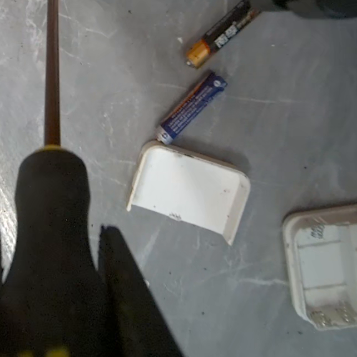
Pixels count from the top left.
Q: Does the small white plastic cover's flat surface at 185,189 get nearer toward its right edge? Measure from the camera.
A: no
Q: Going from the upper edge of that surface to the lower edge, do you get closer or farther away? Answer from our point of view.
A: farther away
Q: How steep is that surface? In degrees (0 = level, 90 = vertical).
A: 1°
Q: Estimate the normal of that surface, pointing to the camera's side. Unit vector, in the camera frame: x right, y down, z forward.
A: [0.23, 0.42, -0.88]
